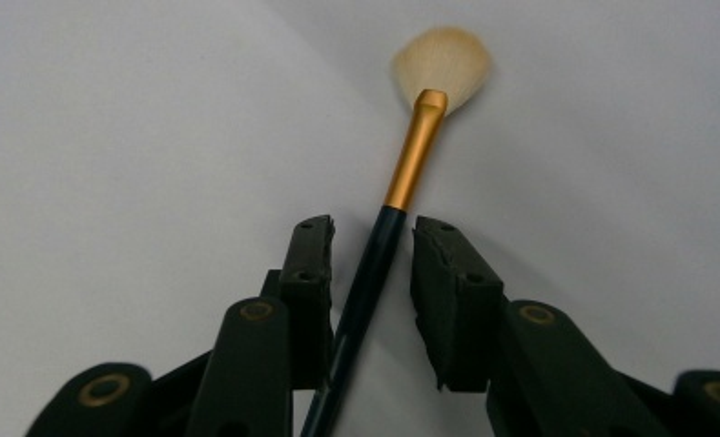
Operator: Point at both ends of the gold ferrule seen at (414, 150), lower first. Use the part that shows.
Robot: (394, 207) and (436, 90)
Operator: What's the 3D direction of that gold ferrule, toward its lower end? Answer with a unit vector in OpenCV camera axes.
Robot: [-0.34, 0.94, -0.09]
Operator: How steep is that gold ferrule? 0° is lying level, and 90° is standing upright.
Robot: 2°.
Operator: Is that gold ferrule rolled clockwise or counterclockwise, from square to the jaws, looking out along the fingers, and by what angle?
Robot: 21° clockwise.
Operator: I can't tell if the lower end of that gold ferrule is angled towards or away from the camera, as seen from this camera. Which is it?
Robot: Towards.
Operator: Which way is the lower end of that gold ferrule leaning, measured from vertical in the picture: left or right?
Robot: Left.
